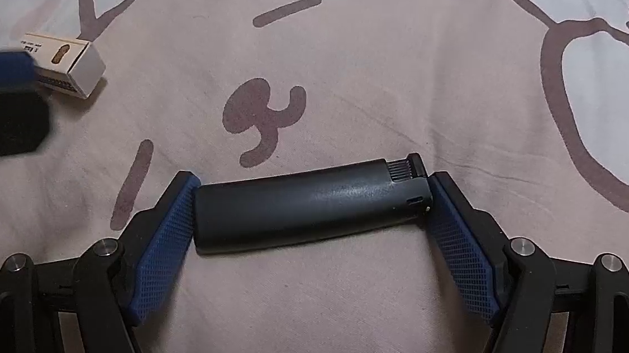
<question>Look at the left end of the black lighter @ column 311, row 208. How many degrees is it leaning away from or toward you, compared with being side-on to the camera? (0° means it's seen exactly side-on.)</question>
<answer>toward by 2 degrees</answer>
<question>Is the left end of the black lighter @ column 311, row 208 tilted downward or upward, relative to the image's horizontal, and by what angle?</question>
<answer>down by 10 degrees</answer>
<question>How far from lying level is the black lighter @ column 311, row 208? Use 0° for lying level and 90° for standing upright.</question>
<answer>1 degree</answer>
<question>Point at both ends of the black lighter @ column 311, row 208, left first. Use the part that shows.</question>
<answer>column 191, row 224 and column 429, row 182</answer>
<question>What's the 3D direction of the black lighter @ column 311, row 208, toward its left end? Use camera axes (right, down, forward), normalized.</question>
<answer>x=-0.98, y=0.18, z=-0.06</answer>
